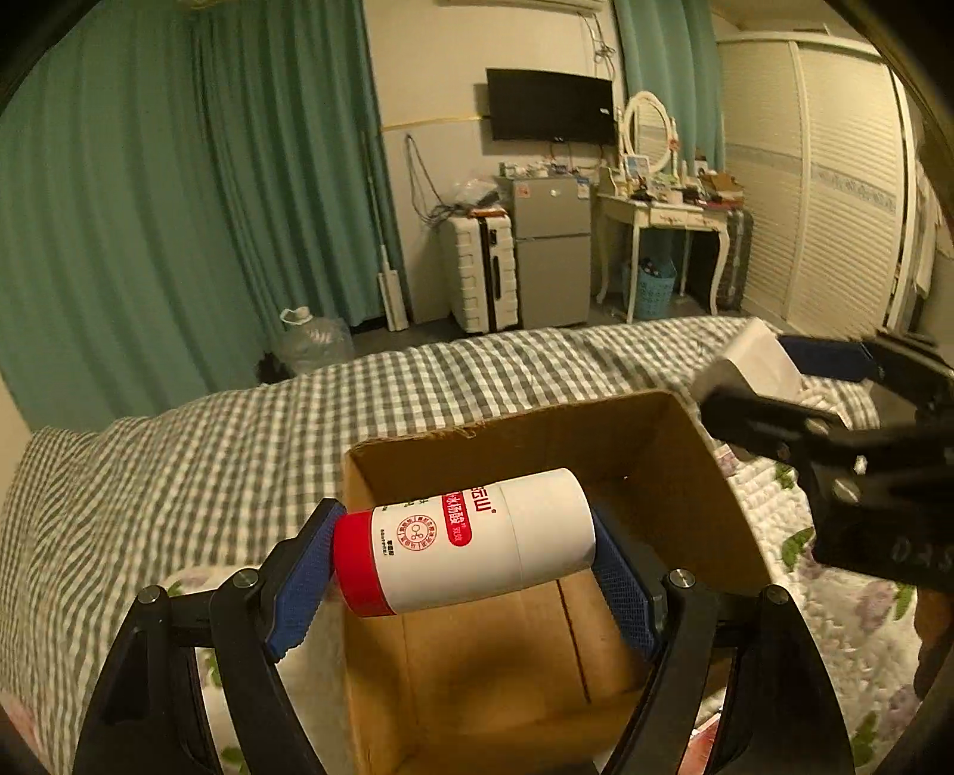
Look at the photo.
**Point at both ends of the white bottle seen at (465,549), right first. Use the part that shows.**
(592,512) and (335,575)

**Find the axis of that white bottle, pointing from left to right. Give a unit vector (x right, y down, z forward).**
(0.96, -0.20, 0.17)

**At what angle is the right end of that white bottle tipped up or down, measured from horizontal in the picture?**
up by 14°

